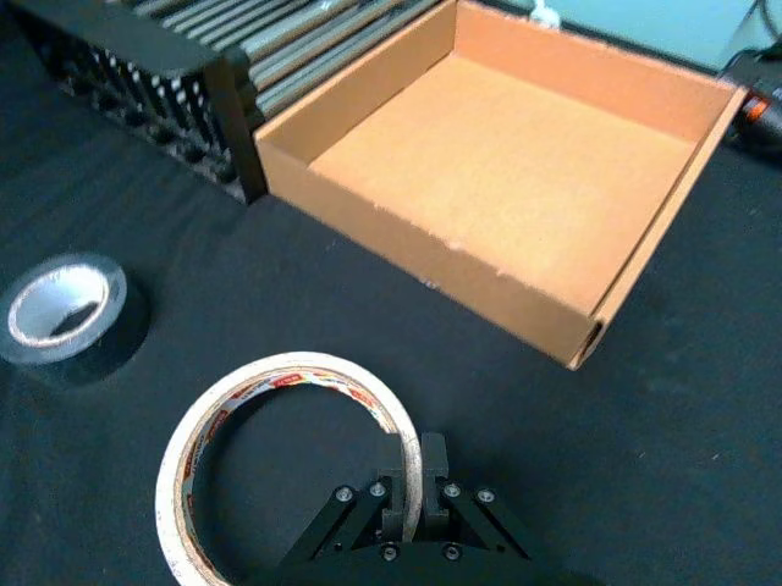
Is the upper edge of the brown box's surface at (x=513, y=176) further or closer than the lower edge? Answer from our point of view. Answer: further
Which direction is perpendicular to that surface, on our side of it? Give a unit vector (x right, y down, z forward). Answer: x=-0.03, y=-0.58, z=-0.81
